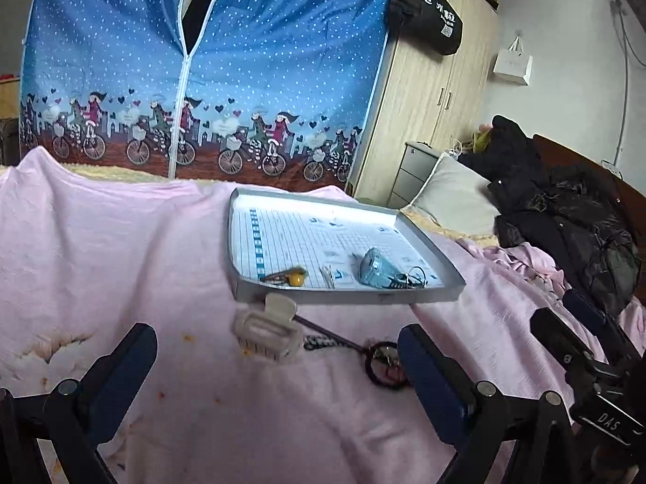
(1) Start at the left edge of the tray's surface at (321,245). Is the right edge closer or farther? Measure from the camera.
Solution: farther
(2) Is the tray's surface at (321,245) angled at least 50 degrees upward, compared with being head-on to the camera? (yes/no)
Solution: yes
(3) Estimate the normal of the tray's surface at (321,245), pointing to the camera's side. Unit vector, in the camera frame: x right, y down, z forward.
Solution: [0.27, -0.82, -0.50]
